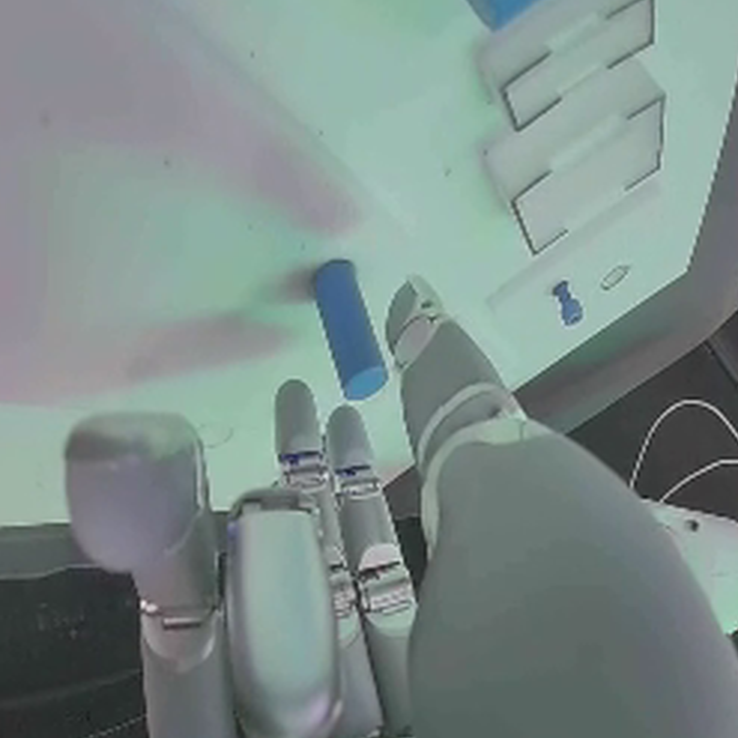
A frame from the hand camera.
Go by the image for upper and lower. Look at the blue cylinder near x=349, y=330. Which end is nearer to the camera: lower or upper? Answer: lower
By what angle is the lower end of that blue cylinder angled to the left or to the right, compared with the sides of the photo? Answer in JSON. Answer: {"direction": "right", "degrees": 18}
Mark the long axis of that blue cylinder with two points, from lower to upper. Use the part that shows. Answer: x=371, y=396 and x=327, y=263
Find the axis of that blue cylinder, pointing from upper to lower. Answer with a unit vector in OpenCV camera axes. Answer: x=0.35, y=0.81, z=-0.47
